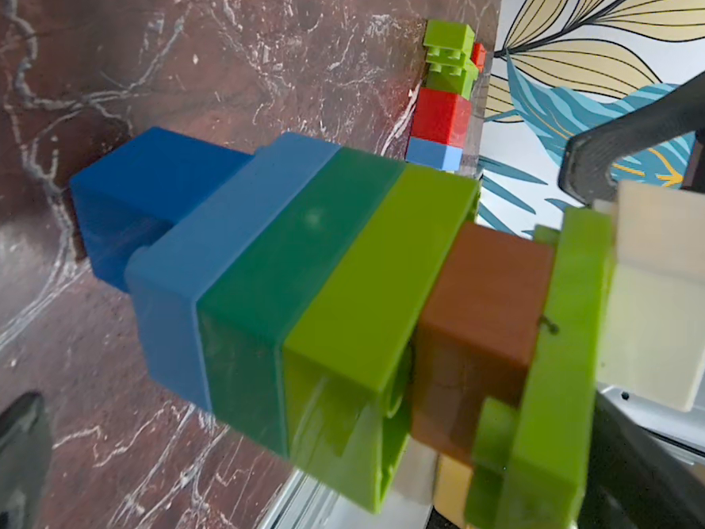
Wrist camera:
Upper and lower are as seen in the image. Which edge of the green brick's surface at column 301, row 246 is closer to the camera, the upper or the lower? the lower edge
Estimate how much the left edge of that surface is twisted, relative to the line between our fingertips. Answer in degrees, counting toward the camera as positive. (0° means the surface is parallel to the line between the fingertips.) -4
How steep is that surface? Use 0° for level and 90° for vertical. 90 deg
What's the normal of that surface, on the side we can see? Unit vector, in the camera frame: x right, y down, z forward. [-0.02, -0.72, -0.70]
